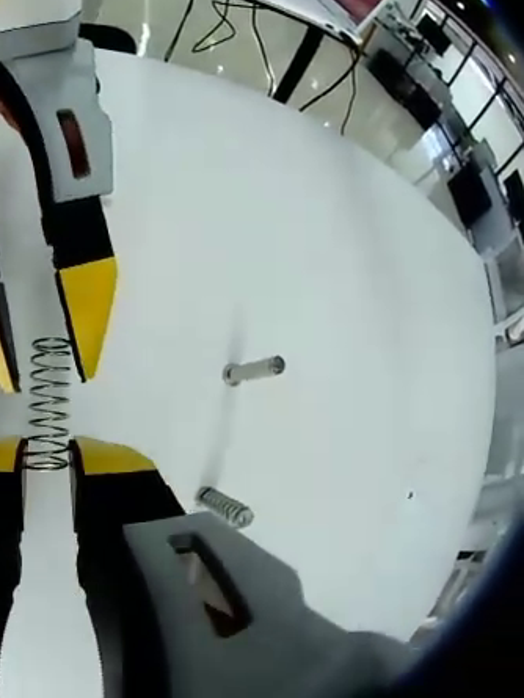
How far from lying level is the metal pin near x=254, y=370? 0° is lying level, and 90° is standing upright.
86°
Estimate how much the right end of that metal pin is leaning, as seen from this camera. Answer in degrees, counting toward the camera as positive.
57
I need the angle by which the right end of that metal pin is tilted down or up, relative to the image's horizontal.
Up by 12°
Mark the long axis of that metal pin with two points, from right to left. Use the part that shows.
x=285, y=363 and x=223, y=376
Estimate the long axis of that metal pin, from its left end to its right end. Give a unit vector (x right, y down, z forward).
x=0.56, y=-0.15, z=-0.81
